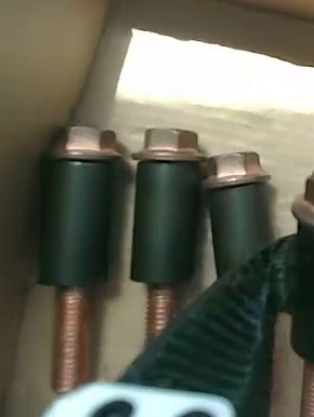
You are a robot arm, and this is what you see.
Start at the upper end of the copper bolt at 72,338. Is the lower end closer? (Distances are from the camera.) No.
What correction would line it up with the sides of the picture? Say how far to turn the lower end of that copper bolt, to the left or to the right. Turn it 4 degrees to the right.
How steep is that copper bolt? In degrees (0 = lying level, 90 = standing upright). 5 degrees.
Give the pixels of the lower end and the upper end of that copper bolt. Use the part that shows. 68,392 and 75,287
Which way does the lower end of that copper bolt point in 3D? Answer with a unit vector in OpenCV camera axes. x=-0.05, y=0.99, z=0.10
